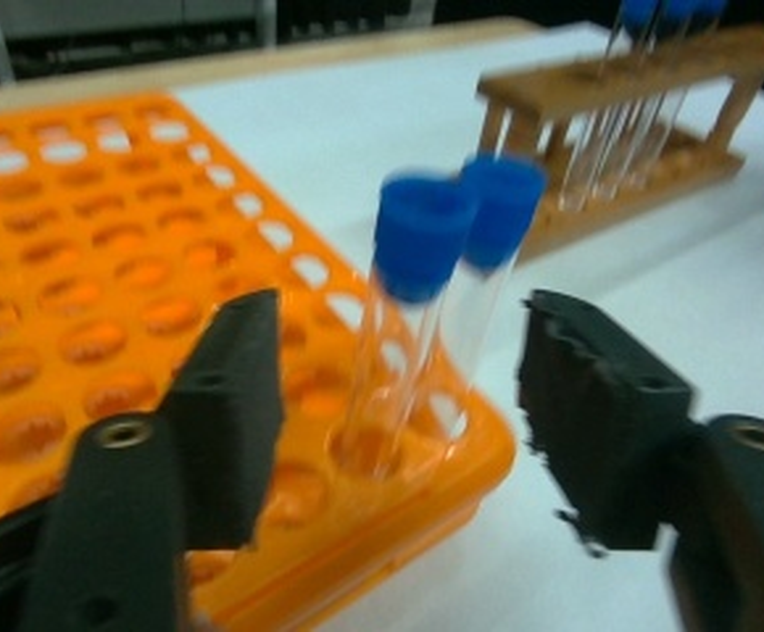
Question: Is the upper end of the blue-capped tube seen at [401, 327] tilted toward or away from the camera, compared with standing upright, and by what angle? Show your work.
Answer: Ends: upper [428, 174]; lower [374, 480]
Axis, lower to upper (right, down, forward): [0.10, -0.71, -0.70]
Up: [0.14, -0.73, -0.67]
Result: toward by 2°

